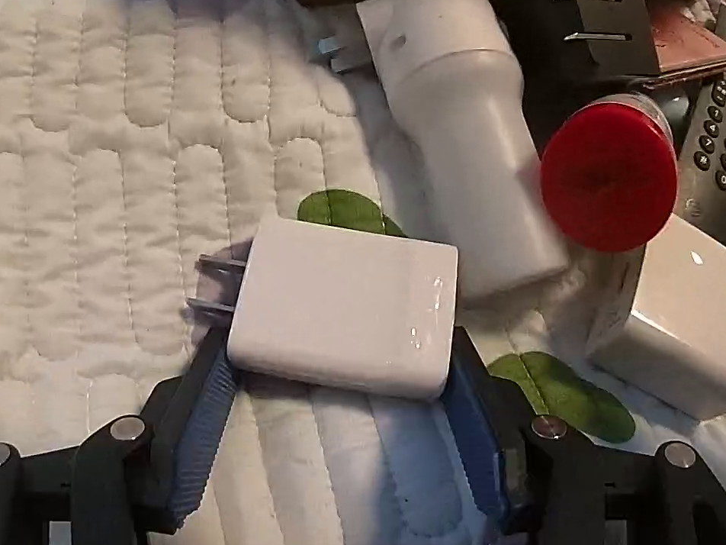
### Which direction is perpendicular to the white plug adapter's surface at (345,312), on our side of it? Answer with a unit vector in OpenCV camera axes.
x=0.08, y=-0.33, z=-0.94

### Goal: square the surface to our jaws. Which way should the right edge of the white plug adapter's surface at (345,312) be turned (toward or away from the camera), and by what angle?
turn it toward the camera by 1 degree

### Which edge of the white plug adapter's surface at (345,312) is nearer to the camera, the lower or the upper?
the lower edge

